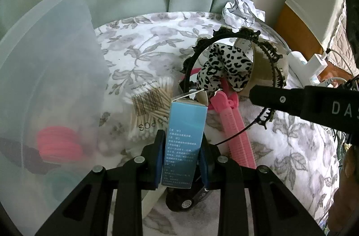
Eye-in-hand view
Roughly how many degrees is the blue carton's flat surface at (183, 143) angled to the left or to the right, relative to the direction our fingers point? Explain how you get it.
Normal (right, down, forward): [-0.01, 0.18, -0.98]
Fingers: [-0.02, -0.40, 0.92]
Result: Left by 2 deg.

